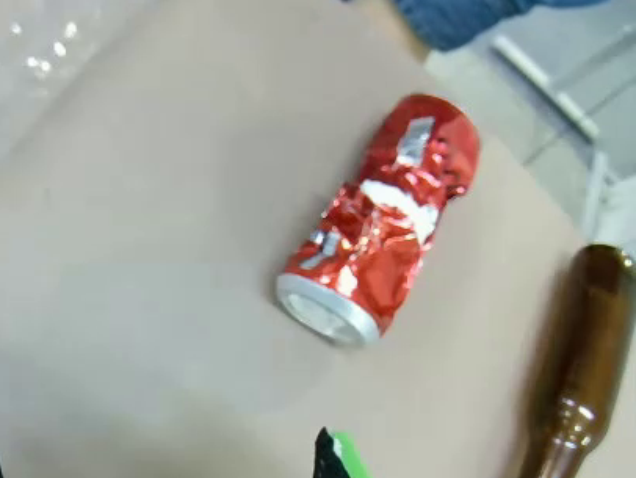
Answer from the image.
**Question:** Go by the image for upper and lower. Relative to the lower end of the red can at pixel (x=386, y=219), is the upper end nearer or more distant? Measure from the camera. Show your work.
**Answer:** Ends: upper (x=455, y=106); lower (x=312, y=329)
Axis, lower to upper (right, down, forward): (0.53, -0.73, 0.42)
Result: more distant

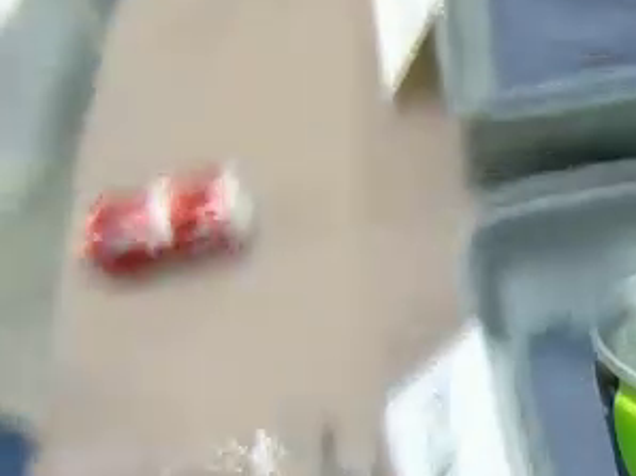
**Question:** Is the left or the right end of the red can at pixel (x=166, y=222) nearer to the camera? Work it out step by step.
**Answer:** Ends: left (x=82, y=243); right (x=250, y=203)
Axis, right to left (right, down, forward): (-0.96, 0.16, 0.23)
Result: right

